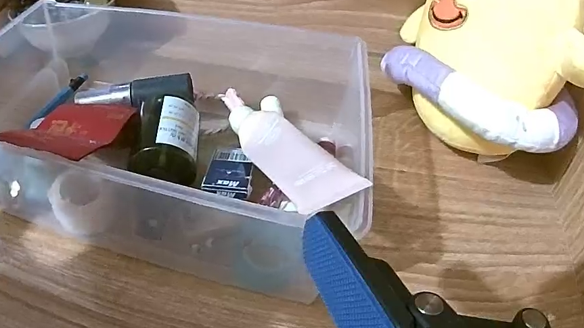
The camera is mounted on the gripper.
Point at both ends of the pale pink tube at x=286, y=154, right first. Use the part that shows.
x=347, y=215 and x=223, y=94
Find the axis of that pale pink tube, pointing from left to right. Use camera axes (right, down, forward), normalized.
(0.37, 0.36, -0.85)
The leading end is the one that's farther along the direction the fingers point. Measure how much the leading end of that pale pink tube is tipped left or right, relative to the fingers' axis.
3 deg left
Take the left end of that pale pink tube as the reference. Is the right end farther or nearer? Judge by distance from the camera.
Nearer
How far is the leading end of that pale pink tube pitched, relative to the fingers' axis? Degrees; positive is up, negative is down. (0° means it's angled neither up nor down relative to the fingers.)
-1
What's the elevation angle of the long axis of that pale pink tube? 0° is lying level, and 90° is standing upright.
23 deg
